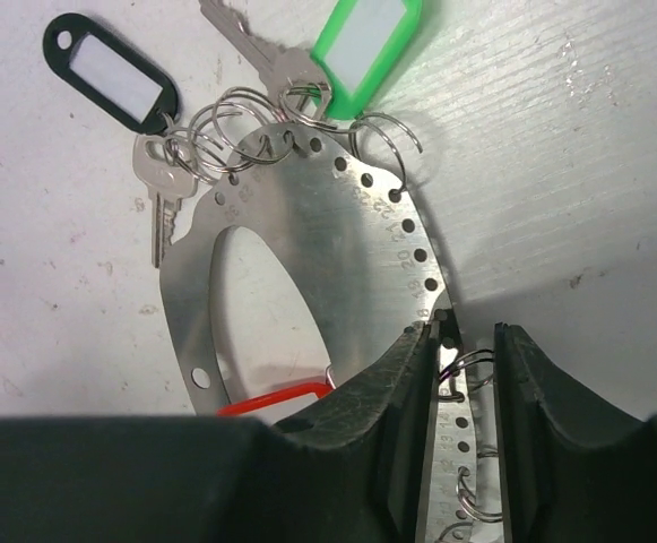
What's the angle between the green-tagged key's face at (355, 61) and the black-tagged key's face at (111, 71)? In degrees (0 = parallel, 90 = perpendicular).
6 deg

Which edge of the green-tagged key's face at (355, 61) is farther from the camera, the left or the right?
left

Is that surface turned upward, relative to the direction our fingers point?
yes

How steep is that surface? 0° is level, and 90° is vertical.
2 deg

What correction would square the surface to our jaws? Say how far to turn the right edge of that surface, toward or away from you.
turn it away from me by 19 deg

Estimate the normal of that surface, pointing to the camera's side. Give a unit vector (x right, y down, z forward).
x=-0.56, y=0.34, z=-0.75

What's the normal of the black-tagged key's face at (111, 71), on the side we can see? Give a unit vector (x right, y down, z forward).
x=-0.50, y=0.29, z=-0.82

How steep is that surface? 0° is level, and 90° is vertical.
4 deg

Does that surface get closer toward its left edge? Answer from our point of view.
no

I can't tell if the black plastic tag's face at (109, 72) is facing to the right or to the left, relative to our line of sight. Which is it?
left

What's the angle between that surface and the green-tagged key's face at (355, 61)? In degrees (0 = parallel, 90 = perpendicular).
6 deg

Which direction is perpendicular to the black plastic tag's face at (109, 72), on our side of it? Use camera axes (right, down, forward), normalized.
x=-0.49, y=0.29, z=-0.82

